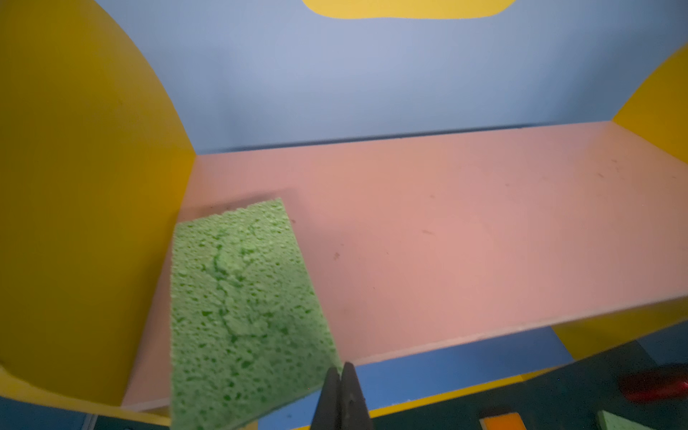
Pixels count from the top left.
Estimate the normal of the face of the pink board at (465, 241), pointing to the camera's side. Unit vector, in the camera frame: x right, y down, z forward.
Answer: [0.05, -0.69, -0.72]
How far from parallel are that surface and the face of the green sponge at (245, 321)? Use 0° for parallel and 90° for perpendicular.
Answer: 1 deg.
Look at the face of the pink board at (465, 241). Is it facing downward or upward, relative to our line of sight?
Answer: Up.
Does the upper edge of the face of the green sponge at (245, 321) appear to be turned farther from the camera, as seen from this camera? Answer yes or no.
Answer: Yes.
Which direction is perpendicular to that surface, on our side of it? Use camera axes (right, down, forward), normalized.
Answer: [0.07, -0.69, -0.72]
